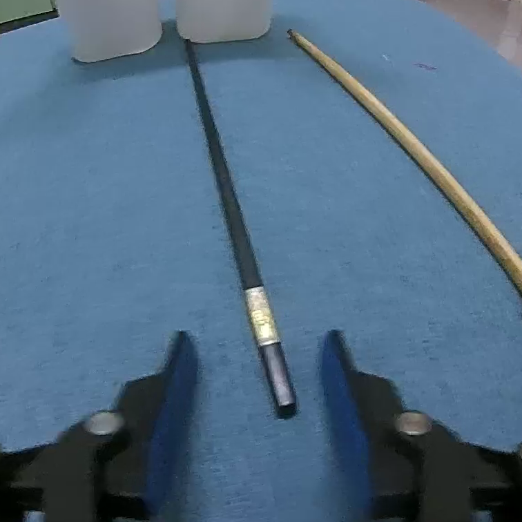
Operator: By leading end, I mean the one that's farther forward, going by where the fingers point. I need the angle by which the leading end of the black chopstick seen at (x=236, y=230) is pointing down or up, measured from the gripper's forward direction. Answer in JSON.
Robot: {"direction": "up", "degrees": 35}
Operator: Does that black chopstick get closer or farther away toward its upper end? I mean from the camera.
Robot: Farther away
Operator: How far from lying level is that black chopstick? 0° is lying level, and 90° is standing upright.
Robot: 0 degrees
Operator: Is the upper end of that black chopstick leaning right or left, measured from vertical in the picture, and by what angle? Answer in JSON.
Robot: {"direction": "left", "degrees": 15}
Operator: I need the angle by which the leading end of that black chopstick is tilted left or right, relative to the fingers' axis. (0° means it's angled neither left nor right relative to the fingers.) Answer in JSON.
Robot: {"direction": "left", "degrees": 16}
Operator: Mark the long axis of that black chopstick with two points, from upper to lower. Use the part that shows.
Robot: (x=187, y=42) and (x=288, y=417)
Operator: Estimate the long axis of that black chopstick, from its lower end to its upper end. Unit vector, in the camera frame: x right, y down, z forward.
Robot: x=-0.23, y=-0.78, z=0.58
